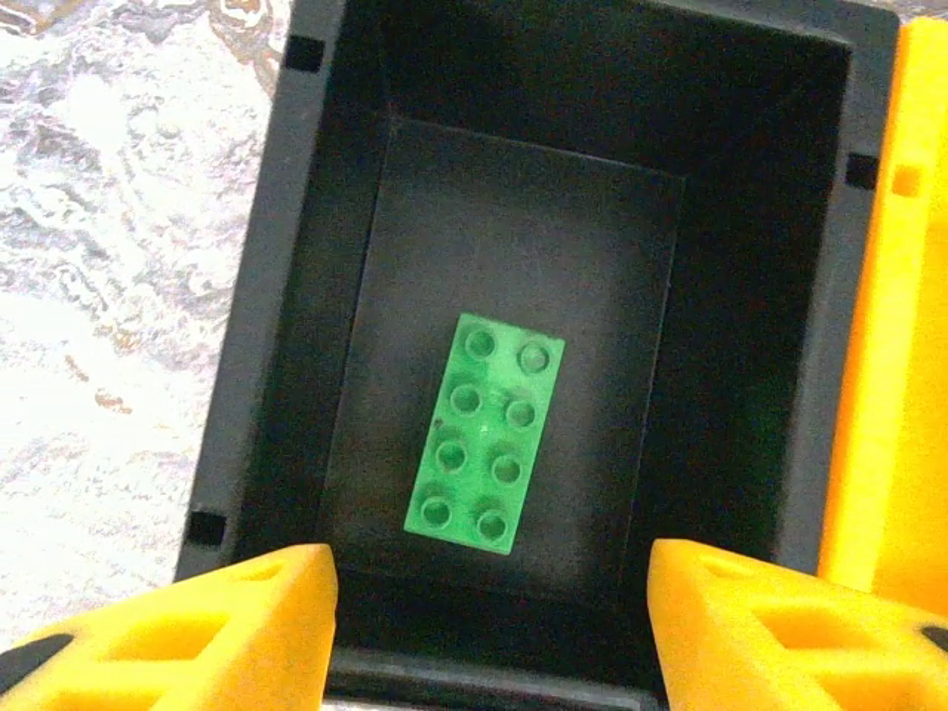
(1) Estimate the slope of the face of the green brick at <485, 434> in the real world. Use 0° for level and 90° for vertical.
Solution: 2 degrees
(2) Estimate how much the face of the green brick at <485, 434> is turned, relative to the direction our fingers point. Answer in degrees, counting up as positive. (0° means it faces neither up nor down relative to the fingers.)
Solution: 26
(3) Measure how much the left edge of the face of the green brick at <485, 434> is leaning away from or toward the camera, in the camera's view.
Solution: toward the camera by 5 degrees
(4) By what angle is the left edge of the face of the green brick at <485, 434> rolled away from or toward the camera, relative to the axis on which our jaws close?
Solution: toward the camera by 5 degrees
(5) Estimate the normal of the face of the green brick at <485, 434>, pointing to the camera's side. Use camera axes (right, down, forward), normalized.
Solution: [0.07, -0.01, -1.00]
